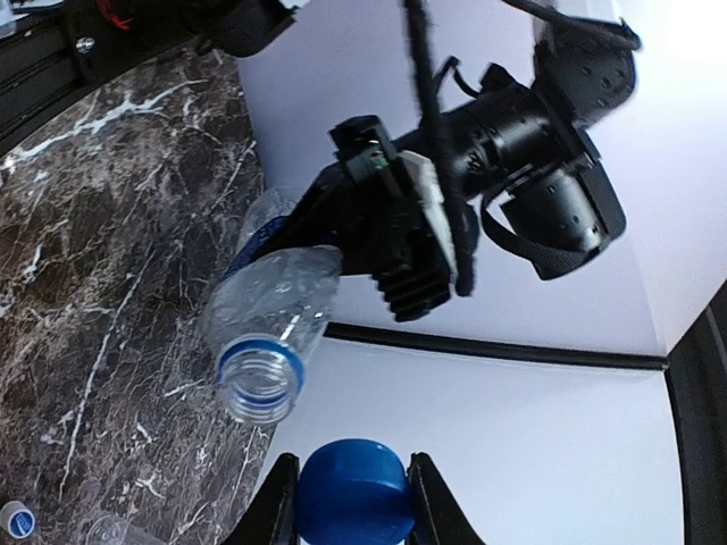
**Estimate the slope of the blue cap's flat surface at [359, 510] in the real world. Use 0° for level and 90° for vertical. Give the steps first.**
Normal (right, down, forward): (0.07, 0.06, -1.00)
Up: (0.97, 0.11, -0.20)
Result: 74 deg

